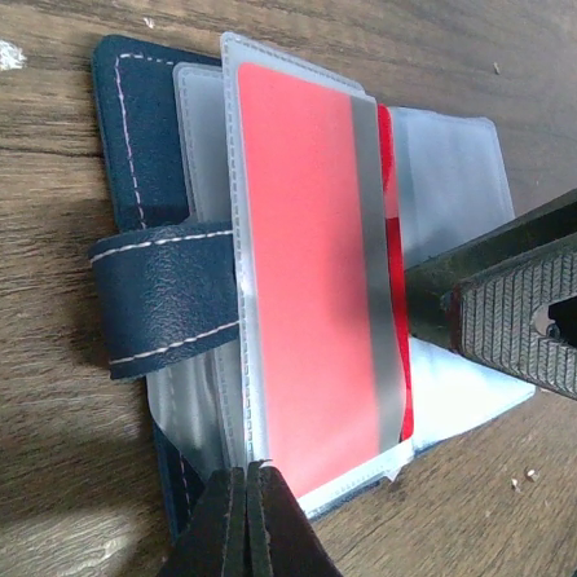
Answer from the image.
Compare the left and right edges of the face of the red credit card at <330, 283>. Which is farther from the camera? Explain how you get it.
Normal (right, down, forward): x=0.72, y=-0.05, z=-0.69
Result: the right edge

